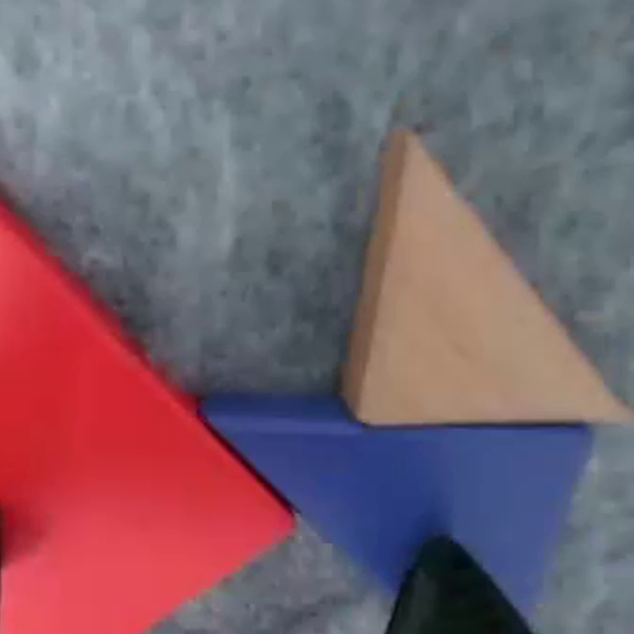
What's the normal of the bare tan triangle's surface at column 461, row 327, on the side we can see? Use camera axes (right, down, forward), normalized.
[0.25, 0.29, -0.92]
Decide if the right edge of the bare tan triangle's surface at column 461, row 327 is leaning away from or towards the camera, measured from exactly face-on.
away
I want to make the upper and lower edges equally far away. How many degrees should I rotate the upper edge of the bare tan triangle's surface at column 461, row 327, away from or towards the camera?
turn it 19° away from the camera
